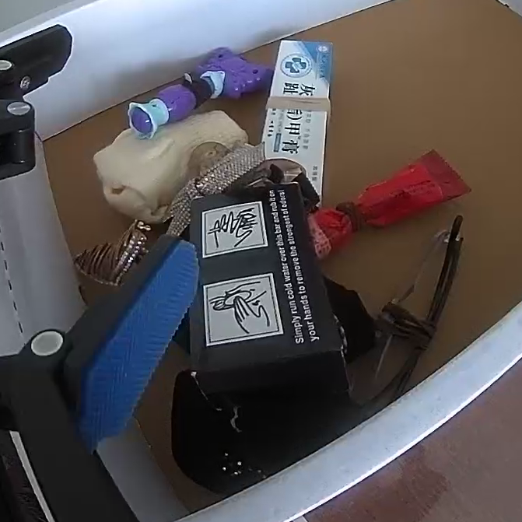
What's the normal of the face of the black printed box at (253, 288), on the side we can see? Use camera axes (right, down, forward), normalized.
x=-0.23, y=-0.59, z=-0.78

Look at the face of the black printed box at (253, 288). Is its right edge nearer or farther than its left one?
Nearer.

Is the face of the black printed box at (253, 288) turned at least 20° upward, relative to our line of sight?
Yes.

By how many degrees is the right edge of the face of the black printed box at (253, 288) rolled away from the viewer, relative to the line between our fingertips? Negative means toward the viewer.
-3

